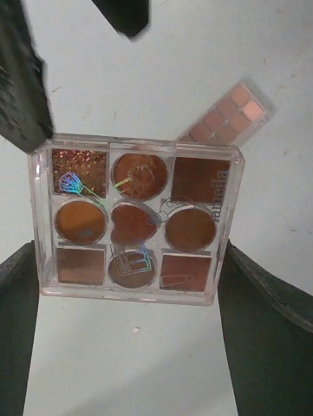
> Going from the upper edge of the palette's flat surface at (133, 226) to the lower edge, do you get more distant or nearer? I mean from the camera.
More distant
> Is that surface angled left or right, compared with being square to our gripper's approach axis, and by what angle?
Left by 2°
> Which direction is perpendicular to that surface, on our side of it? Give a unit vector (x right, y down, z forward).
(0.02, 0.46, -0.89)
